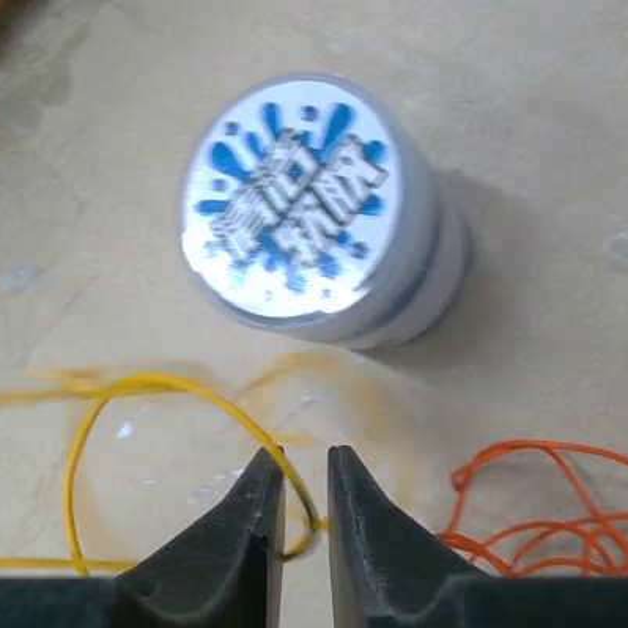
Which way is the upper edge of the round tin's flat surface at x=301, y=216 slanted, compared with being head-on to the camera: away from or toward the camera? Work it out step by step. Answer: Normal (right, down, forward): x=-0.38, y=-0.11, z=-0.92
Result: away
